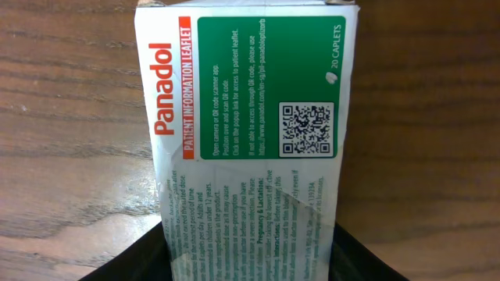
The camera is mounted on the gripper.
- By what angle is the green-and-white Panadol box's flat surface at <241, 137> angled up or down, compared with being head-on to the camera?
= 10° down
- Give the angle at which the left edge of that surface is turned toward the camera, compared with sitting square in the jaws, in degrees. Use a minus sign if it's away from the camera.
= -1
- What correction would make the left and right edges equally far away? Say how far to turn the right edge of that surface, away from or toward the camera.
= Turn it 2° away from the camera
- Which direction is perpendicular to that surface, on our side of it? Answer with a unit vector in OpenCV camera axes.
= [-0.01, 0.19, -0.98]
